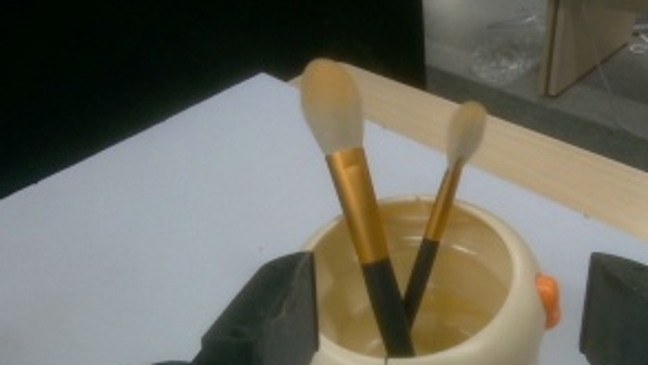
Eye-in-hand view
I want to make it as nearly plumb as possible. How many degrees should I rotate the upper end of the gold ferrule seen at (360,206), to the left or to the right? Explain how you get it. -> Ends: upper (343,149); lower (375,260)
Axis, lower to upper (right, down, forward): (-0.27, -0.96, 0.06)
Up: (-0.20, -0.78, -0.59)
Result: turn it 6 deg right
